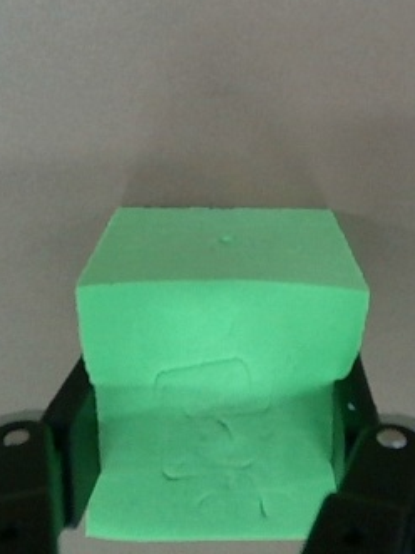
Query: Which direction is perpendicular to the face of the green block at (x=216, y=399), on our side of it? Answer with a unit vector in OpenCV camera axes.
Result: [-0.02, 0.32, -0.95]
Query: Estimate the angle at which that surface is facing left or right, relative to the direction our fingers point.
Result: right by 4 degrees
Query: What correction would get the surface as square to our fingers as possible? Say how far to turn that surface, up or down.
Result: turn it up by 3 degrees
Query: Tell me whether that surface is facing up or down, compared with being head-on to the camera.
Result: down
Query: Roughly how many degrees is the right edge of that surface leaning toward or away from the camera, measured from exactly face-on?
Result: 0 degrees
